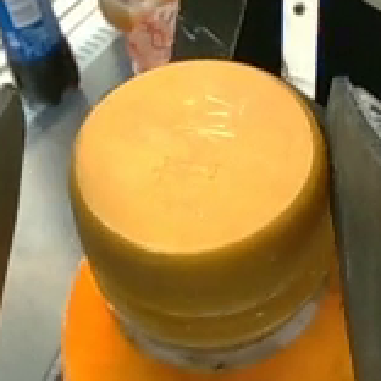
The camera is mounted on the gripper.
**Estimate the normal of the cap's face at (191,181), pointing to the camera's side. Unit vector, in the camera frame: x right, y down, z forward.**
(-0.15, -0.60, -0.79)

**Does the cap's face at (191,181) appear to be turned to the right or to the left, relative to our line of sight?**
to the left

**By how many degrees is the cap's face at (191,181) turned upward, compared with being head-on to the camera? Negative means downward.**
38

